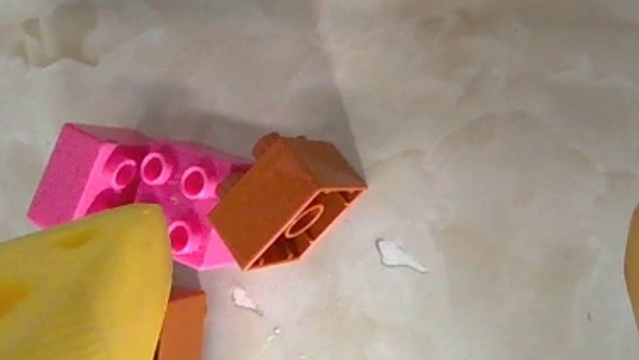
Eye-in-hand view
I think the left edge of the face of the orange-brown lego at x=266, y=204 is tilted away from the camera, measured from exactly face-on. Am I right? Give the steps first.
Normal (right, down, forward): (-0.45, -0.01, -0.90)
Result: yes
